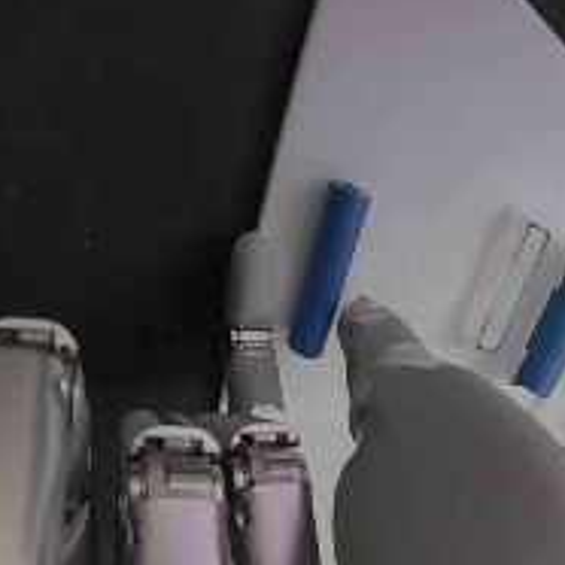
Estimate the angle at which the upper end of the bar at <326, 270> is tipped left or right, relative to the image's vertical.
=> 17° right.
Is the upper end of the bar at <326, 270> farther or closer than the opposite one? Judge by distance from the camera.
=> Closer.
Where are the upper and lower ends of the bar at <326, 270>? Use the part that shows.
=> <352, 184> and <300, 354>
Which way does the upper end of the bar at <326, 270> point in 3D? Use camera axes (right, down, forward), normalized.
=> (0.29, -0.88, -0.37)
